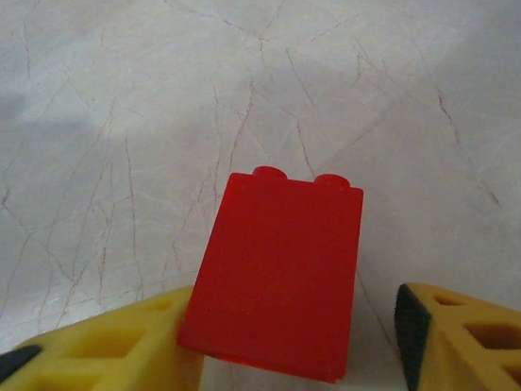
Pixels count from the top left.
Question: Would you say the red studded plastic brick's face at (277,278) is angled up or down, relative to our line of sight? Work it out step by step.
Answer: Normal (right, down, forward): x=-0.14, y=-0.45, z=-0.88
Result: up

